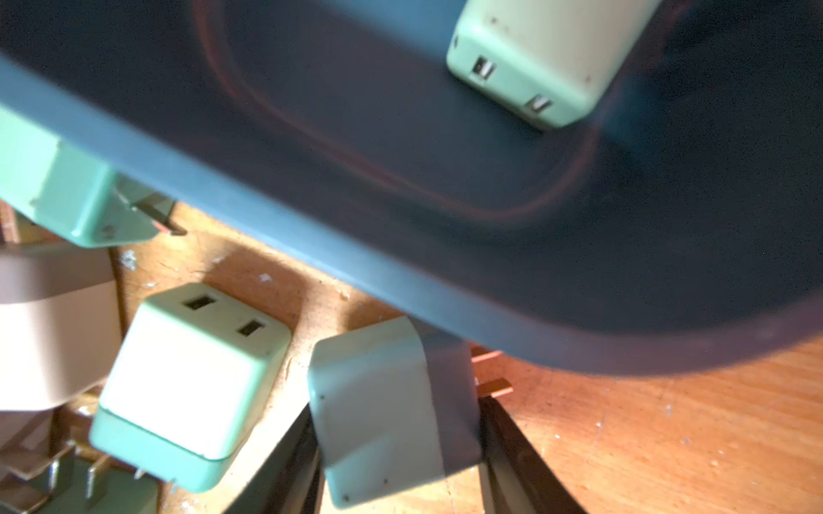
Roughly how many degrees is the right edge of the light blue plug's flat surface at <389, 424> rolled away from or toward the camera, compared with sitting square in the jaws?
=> Away by 6 degrees
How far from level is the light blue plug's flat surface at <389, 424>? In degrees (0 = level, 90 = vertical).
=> 11 degrees
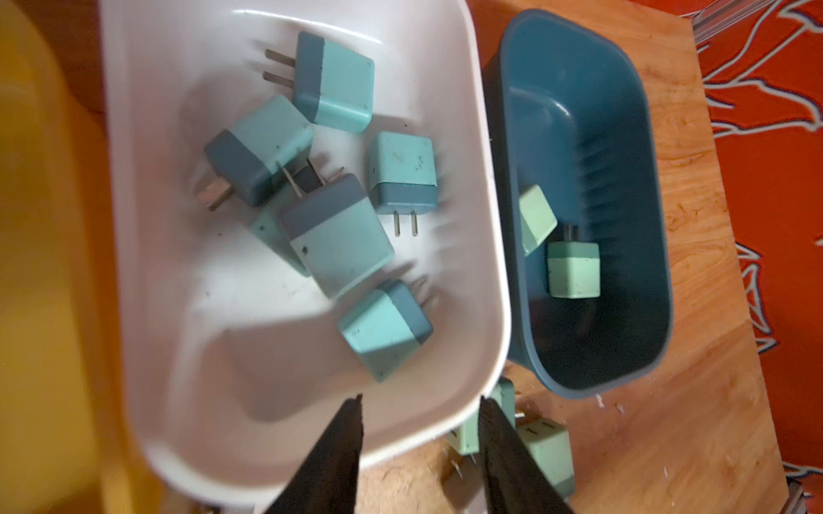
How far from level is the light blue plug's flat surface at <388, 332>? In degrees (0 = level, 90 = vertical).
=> 4 degrees
